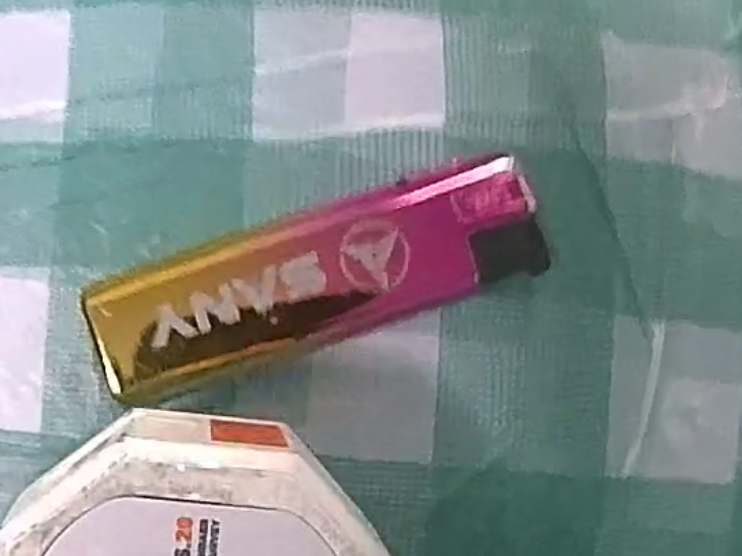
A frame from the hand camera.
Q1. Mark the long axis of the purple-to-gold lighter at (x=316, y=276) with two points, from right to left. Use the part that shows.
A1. (x=535, y=202) and (x=97, y=354)

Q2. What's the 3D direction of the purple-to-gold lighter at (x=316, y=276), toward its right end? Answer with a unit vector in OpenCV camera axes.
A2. (0.93, -0.32, 0.16)

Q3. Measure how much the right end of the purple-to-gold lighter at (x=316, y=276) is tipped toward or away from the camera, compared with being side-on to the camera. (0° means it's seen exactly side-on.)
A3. away by 6 deg

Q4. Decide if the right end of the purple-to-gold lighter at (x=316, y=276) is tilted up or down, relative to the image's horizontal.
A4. up

